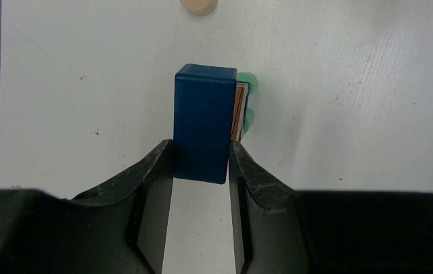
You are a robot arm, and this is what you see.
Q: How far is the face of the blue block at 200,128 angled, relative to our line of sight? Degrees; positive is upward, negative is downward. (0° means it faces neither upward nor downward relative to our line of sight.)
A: -22
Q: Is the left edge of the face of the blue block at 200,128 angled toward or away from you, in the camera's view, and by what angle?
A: away by 6°
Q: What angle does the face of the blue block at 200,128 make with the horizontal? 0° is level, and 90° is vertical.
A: 15°
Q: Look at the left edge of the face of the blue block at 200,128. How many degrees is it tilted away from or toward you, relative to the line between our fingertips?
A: away by 3°
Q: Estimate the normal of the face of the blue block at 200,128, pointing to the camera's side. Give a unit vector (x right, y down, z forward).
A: [-0.05, 0.40, -0.91]
